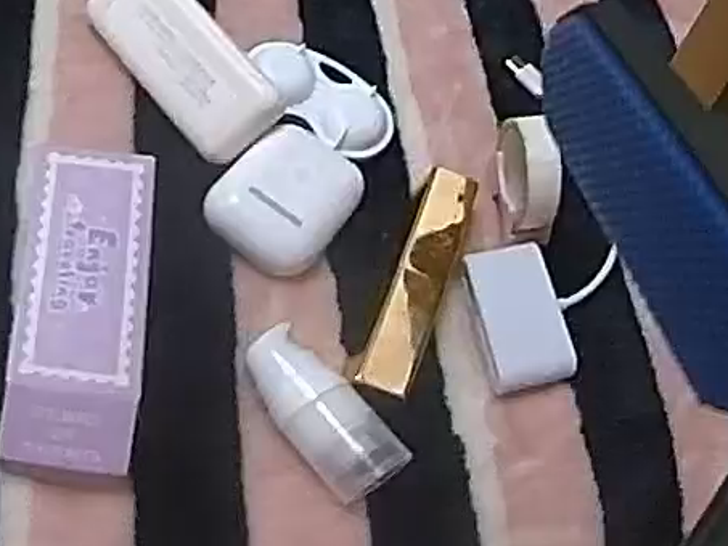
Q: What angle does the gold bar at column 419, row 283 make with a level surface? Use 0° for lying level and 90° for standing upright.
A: 2°
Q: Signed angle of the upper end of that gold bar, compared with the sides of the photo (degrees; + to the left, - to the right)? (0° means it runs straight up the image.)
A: -20
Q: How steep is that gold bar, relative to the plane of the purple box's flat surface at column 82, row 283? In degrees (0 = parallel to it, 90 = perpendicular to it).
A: 3°
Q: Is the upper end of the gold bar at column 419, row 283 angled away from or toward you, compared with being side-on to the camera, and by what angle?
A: 27° away
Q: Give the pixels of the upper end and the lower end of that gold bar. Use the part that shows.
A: column 458, row 172 and column 376, row 392
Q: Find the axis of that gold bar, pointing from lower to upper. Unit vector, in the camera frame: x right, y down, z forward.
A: (0.31, -0.84, 0.45)
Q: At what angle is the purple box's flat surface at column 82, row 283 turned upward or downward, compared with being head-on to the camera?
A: 23° up
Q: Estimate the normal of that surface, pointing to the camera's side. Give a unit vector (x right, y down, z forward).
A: (0.32, -0.41, -0.86)
